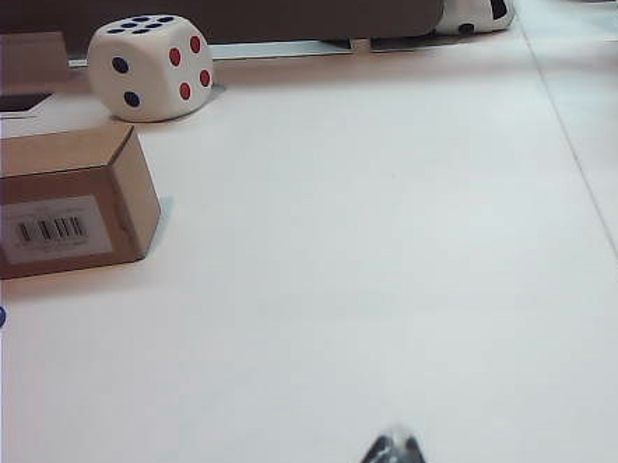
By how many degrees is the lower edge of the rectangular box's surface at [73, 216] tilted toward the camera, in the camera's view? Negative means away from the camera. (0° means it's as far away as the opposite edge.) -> -29
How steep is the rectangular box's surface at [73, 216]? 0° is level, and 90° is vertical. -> 87°
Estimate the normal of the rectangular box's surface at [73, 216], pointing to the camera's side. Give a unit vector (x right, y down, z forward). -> (-0.01, 0.49, -0.87)
